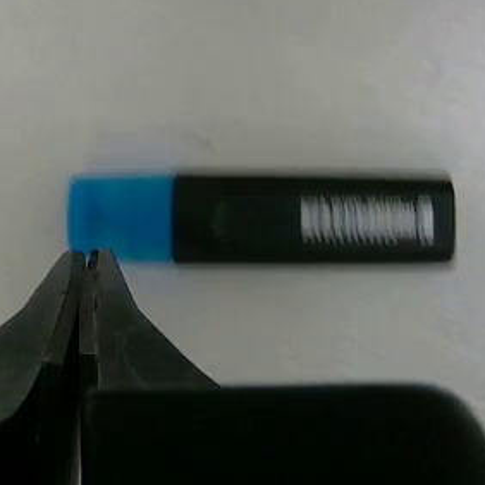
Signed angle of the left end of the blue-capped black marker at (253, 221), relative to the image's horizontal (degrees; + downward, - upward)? 0
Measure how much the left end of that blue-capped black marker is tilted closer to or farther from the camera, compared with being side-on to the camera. Farther by 4°.
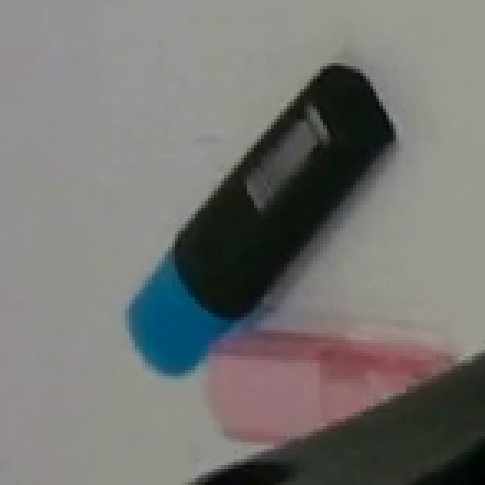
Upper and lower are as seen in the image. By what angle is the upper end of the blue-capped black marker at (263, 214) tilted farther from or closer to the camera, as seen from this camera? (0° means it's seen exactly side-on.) Closer by 48°.
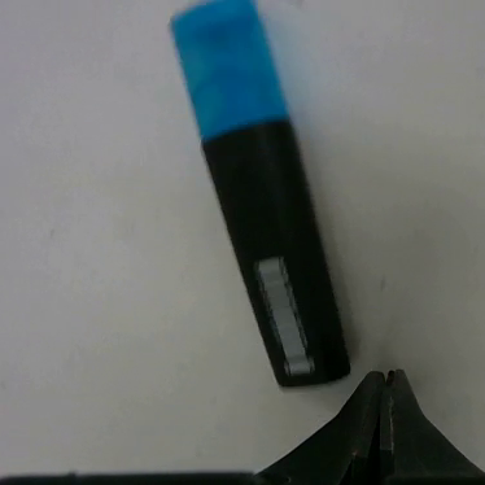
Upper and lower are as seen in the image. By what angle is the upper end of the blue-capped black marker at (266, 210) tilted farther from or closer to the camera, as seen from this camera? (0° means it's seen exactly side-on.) Farther by 4°.
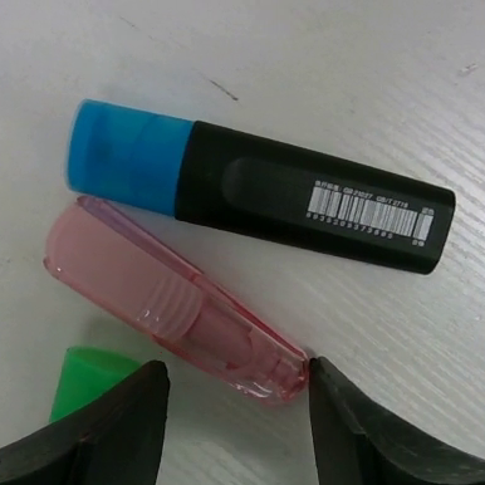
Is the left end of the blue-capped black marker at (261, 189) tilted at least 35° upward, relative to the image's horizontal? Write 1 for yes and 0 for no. 0
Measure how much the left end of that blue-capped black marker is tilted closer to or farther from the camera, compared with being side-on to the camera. Farther by 5°.
